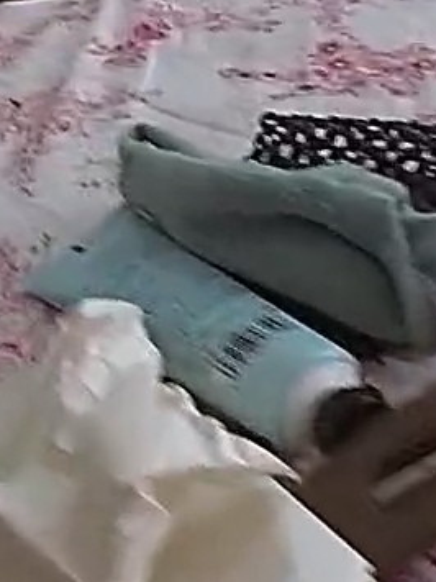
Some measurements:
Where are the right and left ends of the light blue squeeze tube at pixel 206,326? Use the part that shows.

344,435 and 69,217

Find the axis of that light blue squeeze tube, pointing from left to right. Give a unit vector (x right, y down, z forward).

[0.51, 0.37, -0.78]

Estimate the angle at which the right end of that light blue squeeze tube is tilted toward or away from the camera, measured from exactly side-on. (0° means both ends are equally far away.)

Toward by 53 degrees.

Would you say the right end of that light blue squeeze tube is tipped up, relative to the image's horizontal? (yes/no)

No.

